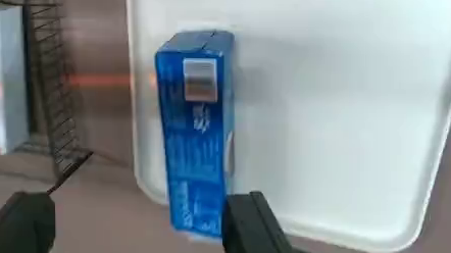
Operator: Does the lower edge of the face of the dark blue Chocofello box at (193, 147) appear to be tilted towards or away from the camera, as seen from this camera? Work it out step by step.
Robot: Normal (right, down, forward): (-0.21, 0.48, -0.85)
Result: Away
